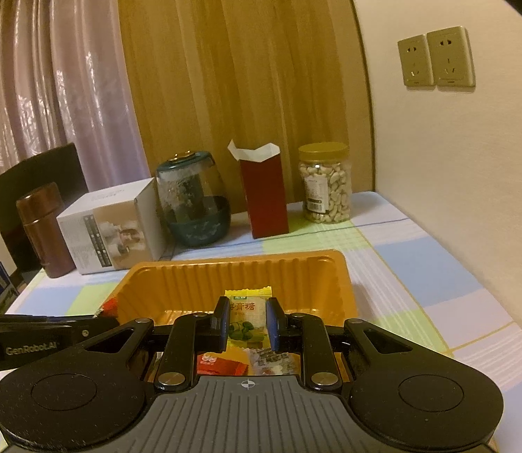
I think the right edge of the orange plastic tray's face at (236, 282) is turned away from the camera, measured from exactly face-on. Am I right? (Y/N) N
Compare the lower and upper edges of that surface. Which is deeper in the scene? the lower edge
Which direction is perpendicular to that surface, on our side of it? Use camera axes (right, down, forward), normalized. (-0.16, 0.21, -0.97)
